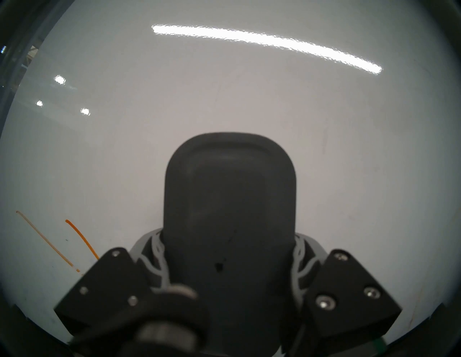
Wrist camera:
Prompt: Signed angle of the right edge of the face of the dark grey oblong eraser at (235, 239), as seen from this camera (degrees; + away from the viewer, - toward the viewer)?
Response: 4

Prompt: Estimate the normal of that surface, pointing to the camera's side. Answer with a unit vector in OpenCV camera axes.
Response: (0.05, -0.02, -1.00)

